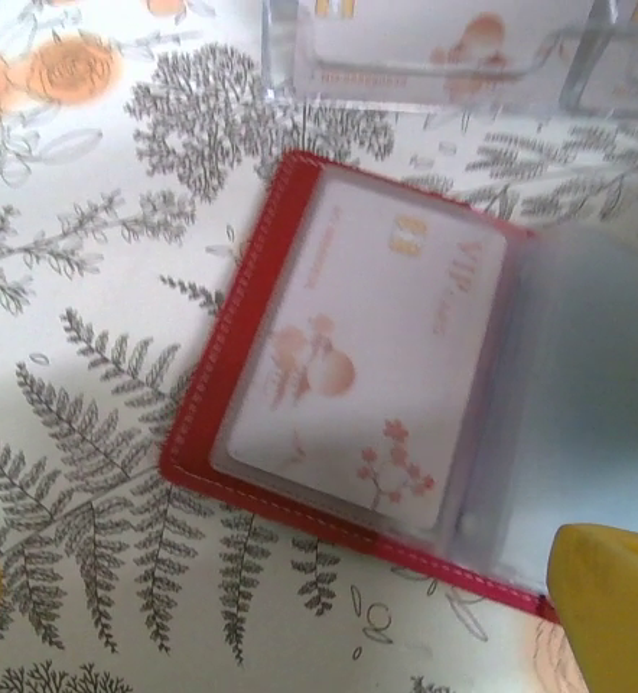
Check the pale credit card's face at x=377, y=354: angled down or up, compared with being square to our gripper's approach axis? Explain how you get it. Normal (right, down, forward): (0.10, -0.31, -0.94)
Fingers: (-0.08, -0.43, 0.90)
Result: up
